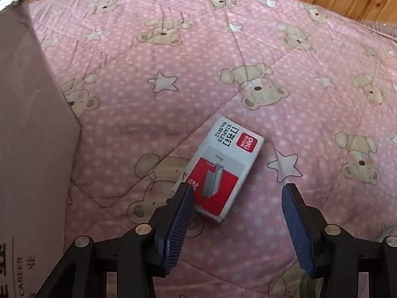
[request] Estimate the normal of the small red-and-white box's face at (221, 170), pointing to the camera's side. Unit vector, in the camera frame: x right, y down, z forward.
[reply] x=0.05, y=-0.43, z=-0.90
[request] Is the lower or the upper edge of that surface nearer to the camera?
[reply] Lower.
